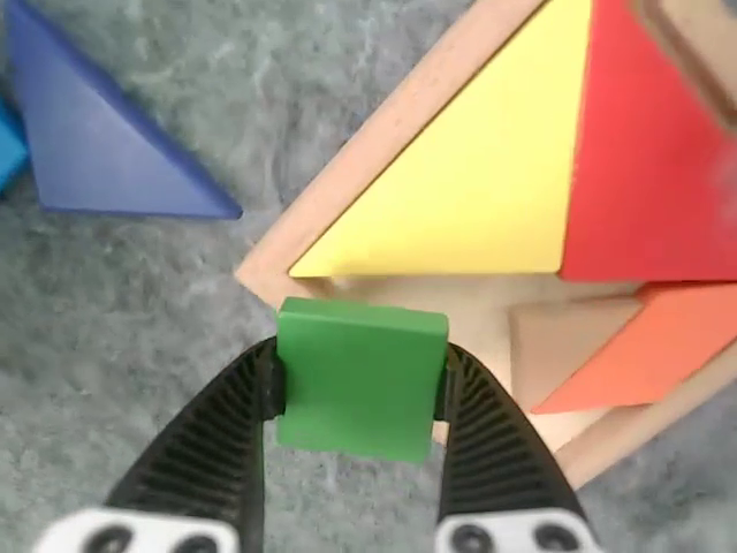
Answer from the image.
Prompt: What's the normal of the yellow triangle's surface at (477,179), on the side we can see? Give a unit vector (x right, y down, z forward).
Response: [-0.01, 0.35, -0.94]

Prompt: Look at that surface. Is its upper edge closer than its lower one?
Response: Yes.

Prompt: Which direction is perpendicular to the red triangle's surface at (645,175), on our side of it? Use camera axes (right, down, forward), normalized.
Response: [-0.02, 0.36, -0.93]

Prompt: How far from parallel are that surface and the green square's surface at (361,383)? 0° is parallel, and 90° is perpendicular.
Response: 6°.

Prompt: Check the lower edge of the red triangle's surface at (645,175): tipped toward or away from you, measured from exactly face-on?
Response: Away from me.

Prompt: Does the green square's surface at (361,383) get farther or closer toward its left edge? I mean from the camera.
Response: Farther.

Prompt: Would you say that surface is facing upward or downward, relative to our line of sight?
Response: Downward.

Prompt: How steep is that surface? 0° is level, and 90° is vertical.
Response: 6°.

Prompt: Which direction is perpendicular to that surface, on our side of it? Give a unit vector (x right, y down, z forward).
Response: [-0.11, 0.37, -0.92]

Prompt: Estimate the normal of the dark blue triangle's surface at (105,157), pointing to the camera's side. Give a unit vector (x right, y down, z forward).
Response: [0.01, 0.32, -0.95]

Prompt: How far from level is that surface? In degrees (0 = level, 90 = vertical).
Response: 3°.

